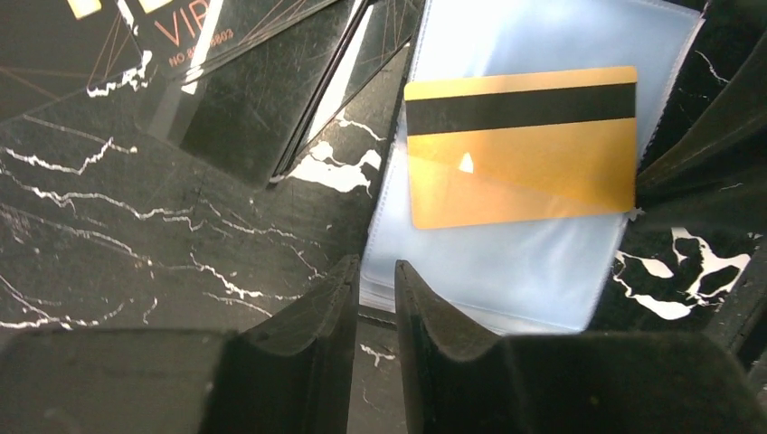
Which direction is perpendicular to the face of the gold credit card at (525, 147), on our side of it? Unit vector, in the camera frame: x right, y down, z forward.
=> x=0.03, y=0.16, z=-0.99
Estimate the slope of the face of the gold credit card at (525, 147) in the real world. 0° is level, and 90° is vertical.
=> 2°
